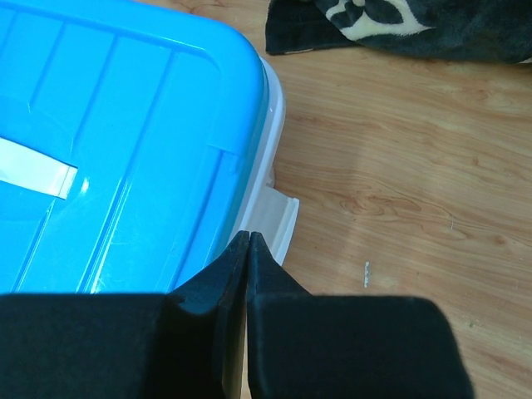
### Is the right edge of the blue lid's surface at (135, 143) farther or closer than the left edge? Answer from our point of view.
Closer

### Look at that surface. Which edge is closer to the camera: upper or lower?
Lower

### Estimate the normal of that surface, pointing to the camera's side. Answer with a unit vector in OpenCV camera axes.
(-0.19, -0.13, -0.97)

